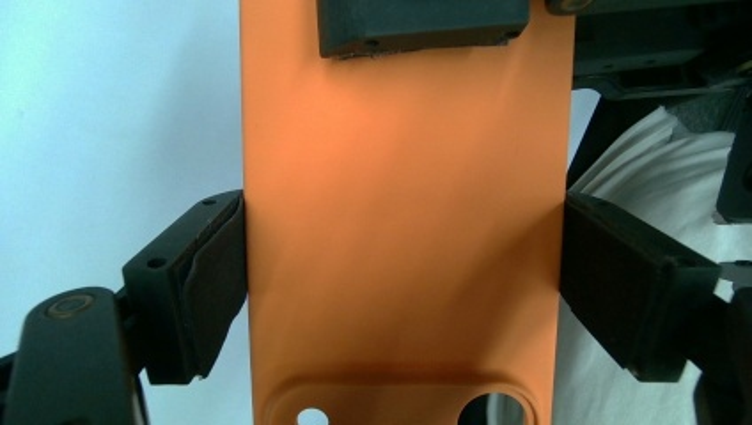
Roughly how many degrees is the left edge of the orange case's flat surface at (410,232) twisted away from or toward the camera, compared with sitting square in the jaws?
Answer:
2° toward
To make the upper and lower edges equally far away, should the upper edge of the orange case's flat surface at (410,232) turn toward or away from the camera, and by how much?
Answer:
turn it 8° away from the camera
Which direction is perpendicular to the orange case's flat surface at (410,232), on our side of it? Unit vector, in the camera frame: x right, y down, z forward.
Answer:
(0.03, 0.08, -1.00)
